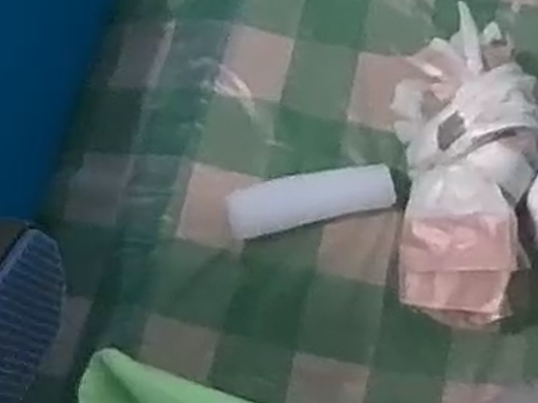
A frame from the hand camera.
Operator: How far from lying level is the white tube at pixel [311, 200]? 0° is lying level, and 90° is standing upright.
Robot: 4 degrees.
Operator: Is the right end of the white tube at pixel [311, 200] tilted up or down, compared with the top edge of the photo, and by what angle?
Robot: 13 degrees up.
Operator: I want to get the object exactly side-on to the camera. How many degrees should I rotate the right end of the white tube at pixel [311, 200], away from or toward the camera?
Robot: Turn it 4 degrees toward the camera.
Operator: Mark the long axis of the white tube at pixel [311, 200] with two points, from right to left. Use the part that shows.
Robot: [395, 180] and [226, 219]
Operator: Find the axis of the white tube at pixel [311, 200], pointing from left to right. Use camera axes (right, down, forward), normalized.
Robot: x=0.97, y=-0.23, z=0.02
